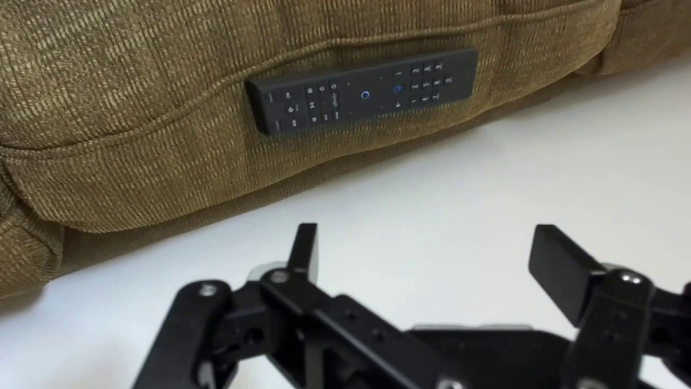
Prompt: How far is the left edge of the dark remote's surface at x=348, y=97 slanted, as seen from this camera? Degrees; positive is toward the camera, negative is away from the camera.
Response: 17

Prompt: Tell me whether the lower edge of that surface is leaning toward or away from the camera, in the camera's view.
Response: Away.

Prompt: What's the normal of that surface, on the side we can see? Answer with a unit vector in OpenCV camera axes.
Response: [0.27, 0.55, -0.79]

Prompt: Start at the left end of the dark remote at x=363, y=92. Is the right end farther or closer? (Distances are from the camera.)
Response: Farther.

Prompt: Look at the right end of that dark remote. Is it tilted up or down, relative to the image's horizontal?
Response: Up.

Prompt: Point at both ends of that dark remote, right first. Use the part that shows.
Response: x=479, y=70 and x=252, y=113

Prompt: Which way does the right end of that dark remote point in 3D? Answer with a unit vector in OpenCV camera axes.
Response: [0.96, -0.22, 0.16]

